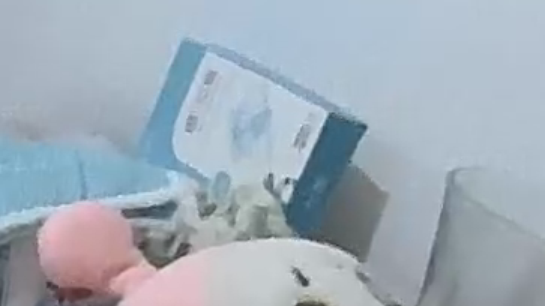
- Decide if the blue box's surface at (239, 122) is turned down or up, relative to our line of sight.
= Up
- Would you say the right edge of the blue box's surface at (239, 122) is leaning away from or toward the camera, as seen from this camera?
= Toward
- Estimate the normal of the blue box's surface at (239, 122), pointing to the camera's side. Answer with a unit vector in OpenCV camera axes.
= (-0.74, -0.24, -0.63)
